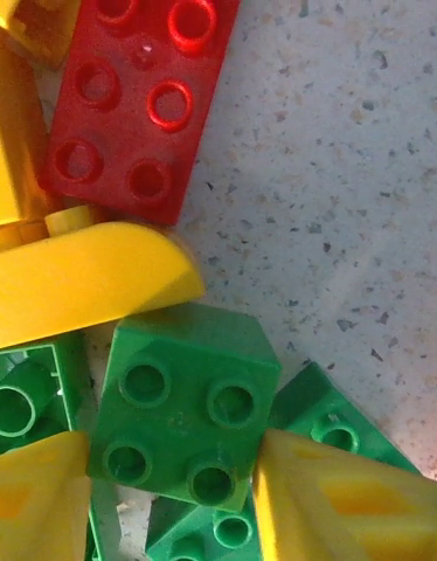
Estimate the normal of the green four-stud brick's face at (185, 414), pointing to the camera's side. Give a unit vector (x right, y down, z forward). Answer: [0.05, 0.12, -0.99]
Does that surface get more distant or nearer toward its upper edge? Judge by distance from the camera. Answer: Nearer.
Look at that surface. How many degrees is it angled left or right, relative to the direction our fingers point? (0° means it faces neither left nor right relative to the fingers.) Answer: 3° left.
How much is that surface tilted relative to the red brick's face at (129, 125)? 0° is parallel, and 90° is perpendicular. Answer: 5°.
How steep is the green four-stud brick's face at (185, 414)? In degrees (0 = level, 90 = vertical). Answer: 3°.
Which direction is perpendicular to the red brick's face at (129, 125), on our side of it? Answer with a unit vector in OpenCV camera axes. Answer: [0.08, 0.20, -0.98]
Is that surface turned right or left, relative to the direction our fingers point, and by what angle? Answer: 1° left.
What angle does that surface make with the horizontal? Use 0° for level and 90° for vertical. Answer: 3°.
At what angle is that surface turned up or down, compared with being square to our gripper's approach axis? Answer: 14° up.
